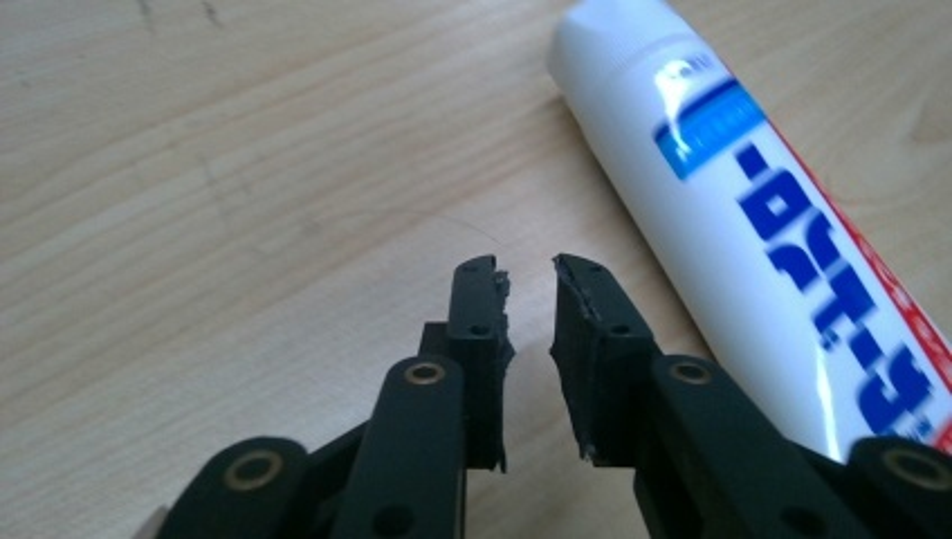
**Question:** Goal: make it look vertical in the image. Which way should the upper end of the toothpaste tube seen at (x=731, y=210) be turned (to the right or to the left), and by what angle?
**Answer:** Turn it 36° right.

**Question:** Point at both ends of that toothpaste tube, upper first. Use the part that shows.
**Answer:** (x=578, y=2) and (x=915, y=461)

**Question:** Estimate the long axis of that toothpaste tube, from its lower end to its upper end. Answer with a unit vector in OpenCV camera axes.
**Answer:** (-0.50, -0.84, 0.20)

